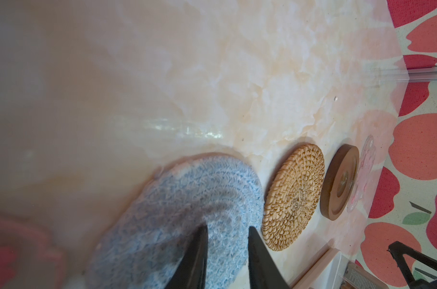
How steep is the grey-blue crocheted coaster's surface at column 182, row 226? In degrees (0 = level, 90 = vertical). 3 degrees
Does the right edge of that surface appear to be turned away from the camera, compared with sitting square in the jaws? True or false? True
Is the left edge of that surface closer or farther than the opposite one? Closer
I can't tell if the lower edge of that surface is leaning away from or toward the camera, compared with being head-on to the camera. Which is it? Away
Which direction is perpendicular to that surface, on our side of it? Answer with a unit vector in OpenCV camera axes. x=0.55, y=0.17, z=-0.82
